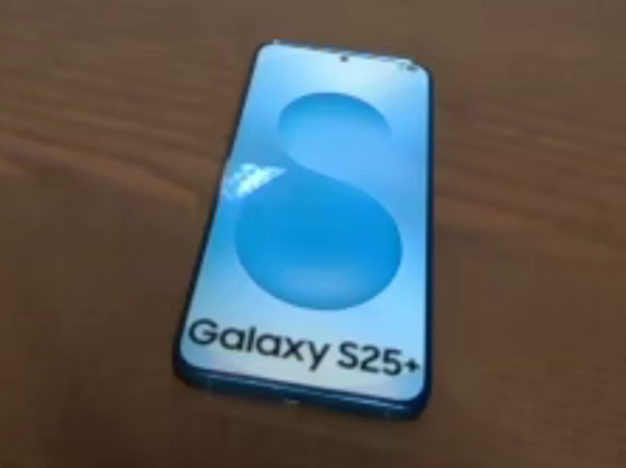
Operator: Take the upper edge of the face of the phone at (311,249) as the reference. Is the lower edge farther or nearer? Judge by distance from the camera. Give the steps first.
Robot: Normal (right, down, forward): (0.11, -0.65, -0.75)
Result: nearer
